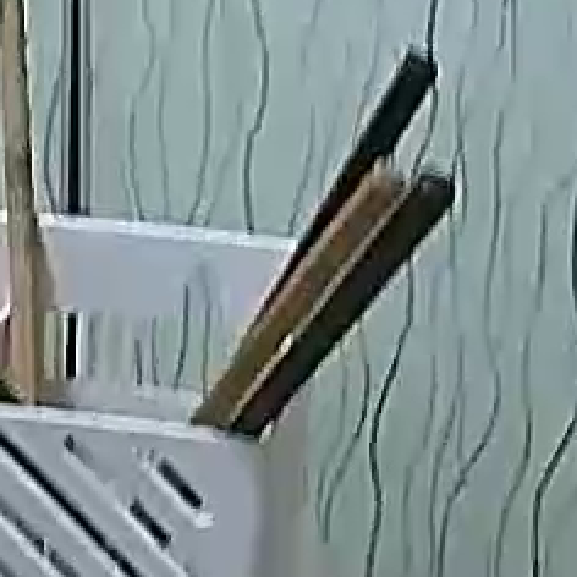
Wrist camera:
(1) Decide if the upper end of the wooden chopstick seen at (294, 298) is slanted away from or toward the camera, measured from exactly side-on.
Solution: Toward the camera
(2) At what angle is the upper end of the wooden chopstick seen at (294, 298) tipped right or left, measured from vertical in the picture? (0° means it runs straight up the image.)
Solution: Right by 37°
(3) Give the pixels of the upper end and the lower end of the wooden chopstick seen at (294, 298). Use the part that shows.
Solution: (389, 172) and (197, 425)
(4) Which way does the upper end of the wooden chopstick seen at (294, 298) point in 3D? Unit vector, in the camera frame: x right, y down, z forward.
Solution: [0.44, -0.58, -0.69]
